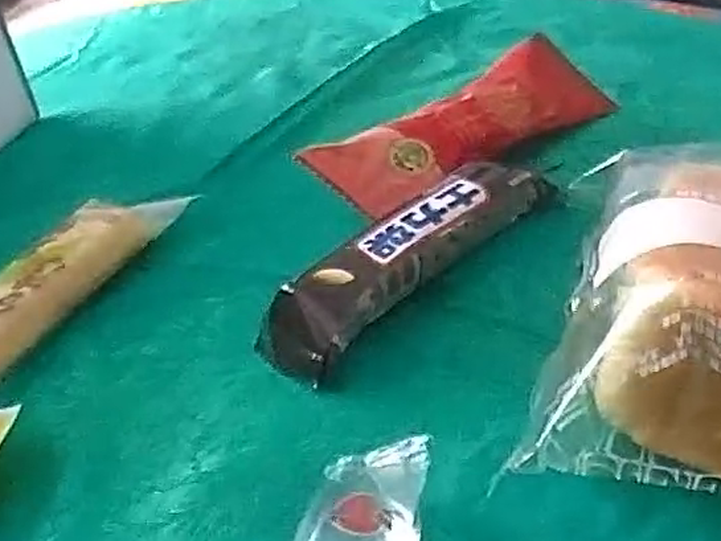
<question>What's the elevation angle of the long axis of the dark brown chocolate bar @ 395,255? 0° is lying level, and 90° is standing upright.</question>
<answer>1°</answer>
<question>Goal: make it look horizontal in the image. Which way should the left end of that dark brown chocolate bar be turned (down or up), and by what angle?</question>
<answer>Turn it 36° up</answer>
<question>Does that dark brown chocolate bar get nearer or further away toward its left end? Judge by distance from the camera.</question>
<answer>Nearer</answer>
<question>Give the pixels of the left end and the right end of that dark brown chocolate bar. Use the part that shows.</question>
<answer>266,358 and 532,163</answer>
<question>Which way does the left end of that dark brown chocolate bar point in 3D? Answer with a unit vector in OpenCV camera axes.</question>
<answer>x=-0.63, y=0.52, z=-0.58</answer>
